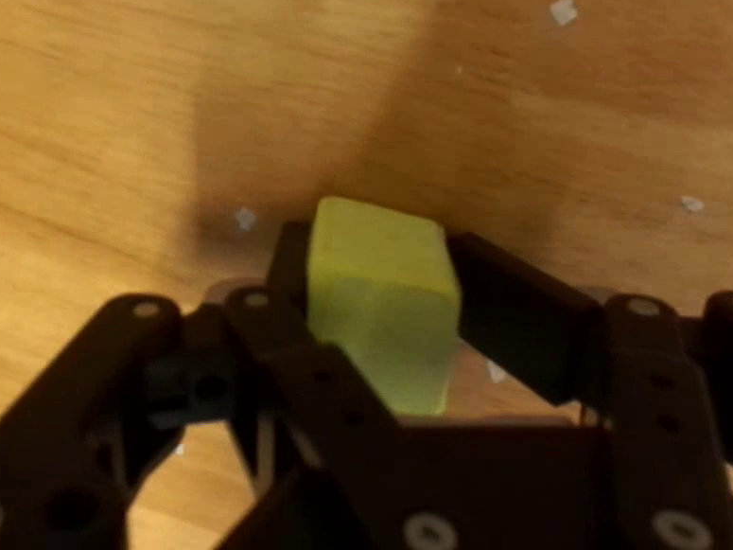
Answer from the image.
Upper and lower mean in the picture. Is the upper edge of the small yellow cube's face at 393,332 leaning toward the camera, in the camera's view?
yes
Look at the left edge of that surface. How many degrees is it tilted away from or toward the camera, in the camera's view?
toward the camera by 6°
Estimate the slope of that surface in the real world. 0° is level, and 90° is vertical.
8°
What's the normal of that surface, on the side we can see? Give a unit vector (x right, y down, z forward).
x=0.07, y=0.36, z=-0.93
